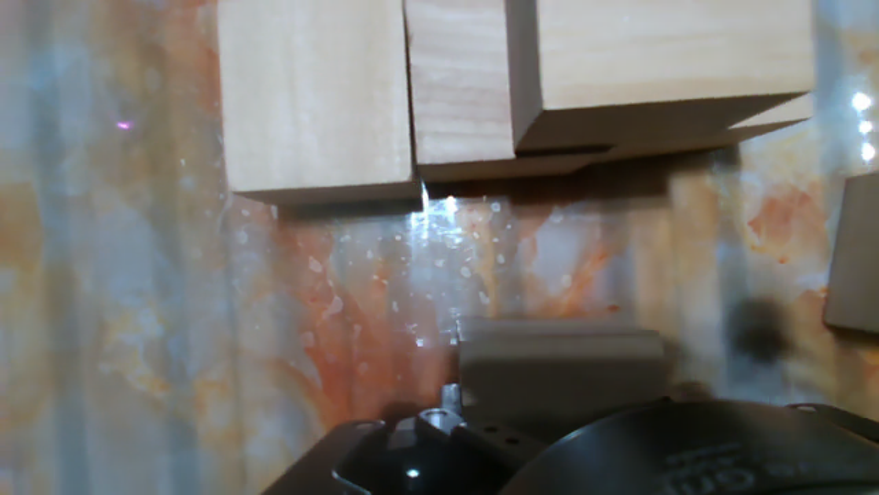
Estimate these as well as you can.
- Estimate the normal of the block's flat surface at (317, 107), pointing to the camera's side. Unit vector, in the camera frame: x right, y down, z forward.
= (-0.02, 0.03, -1.00)
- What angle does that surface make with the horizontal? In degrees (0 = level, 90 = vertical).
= 2°
